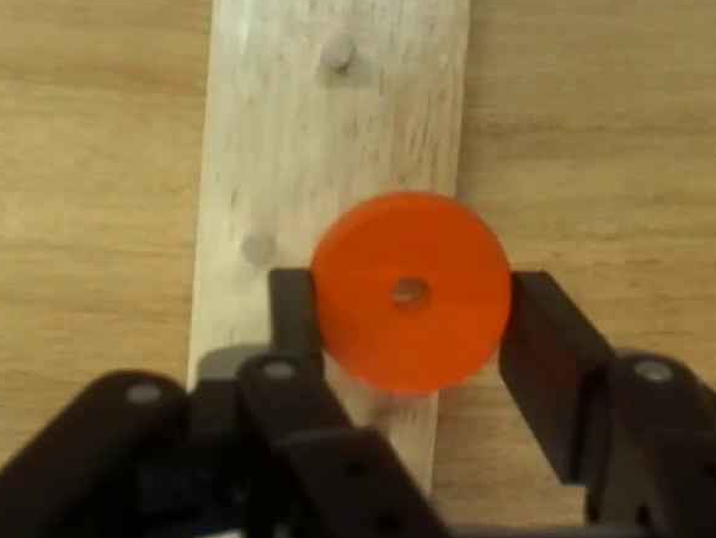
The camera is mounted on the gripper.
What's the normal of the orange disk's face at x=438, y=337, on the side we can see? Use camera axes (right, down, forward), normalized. x=0.09, y=0.20, z=-0.98
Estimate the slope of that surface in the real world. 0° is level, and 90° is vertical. 6 degrees.
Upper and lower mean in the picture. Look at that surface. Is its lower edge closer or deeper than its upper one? Deeper.
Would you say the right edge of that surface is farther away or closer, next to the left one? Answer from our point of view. Farther away.
